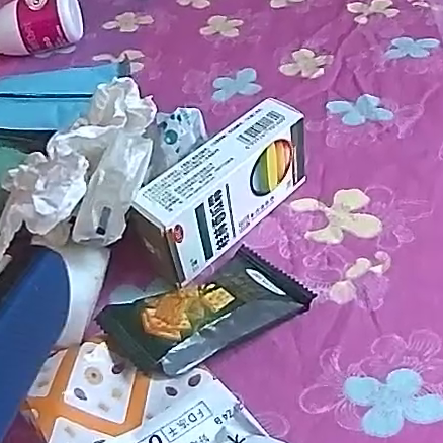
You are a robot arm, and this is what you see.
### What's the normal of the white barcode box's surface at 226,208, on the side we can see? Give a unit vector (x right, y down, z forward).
x=0.71, y=0.45, z=-0.54

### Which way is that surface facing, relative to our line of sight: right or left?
right

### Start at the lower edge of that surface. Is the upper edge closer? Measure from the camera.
yes

